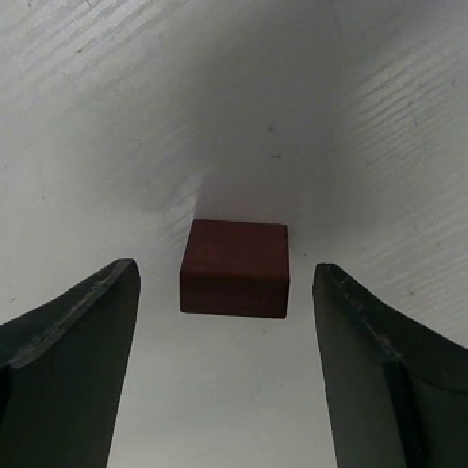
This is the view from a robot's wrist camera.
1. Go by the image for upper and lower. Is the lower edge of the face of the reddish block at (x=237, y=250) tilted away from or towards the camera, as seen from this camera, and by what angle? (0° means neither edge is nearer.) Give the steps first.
Normal (right, down, forward): x=0.04, y=-0.84, z=-0.54
Result: Towards the camera by 56°
